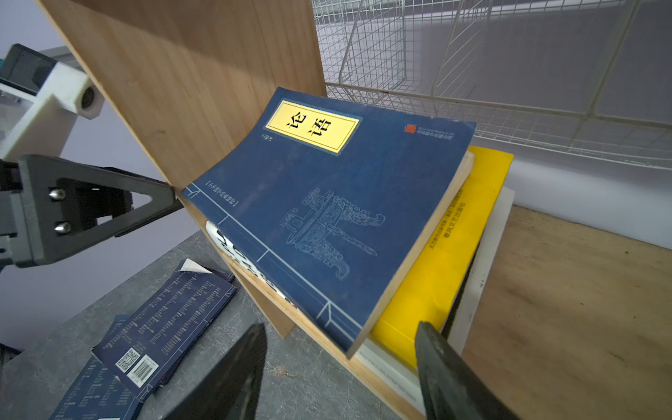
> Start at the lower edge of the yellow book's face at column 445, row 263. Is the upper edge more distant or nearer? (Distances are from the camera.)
More distant.
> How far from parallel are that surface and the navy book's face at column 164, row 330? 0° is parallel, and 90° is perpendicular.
10°.
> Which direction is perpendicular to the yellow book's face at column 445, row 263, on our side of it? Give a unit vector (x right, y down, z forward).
x=-0.16, y=-0.64, z=-0.75
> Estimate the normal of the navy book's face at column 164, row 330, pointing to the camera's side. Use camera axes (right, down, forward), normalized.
x=0.00, y=-0.71, z=-0.70
